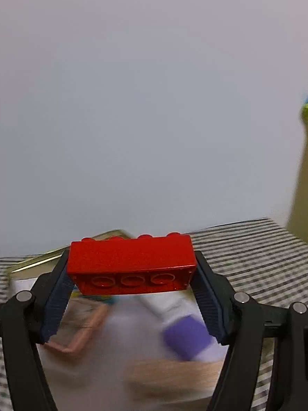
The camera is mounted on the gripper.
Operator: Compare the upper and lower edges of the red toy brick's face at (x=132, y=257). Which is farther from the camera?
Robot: the upper edge
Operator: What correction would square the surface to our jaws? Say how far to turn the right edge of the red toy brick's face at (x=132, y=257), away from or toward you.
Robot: turn it away from me by 2 degrees
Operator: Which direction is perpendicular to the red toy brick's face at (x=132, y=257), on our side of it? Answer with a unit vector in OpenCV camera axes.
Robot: [0.03, -0.71, -0.70]
